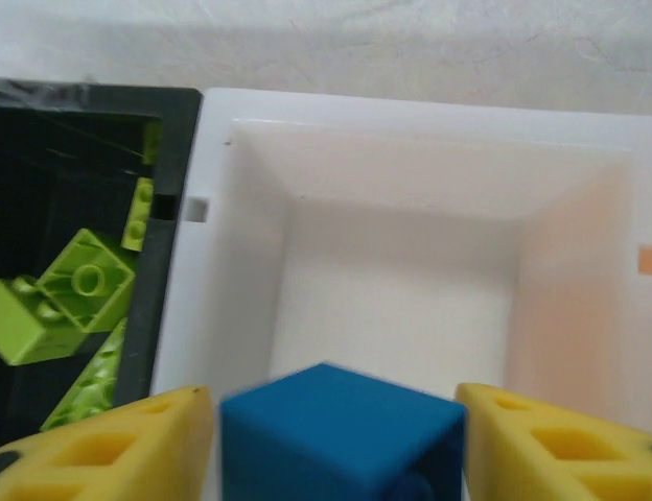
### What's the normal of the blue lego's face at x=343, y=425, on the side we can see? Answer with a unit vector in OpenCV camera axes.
[0.00, -0.98, -0.22]

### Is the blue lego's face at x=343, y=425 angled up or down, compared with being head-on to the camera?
up

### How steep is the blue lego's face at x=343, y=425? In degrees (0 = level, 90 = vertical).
69 degrees

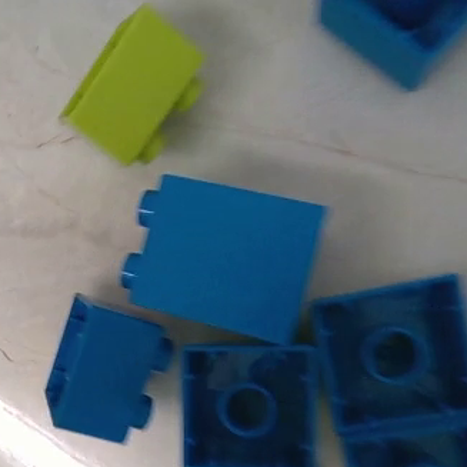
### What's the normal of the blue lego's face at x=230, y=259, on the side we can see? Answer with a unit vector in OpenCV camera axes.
[-0.08, -0.18, -0.98]

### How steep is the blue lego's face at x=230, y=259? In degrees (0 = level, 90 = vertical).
2 degrees

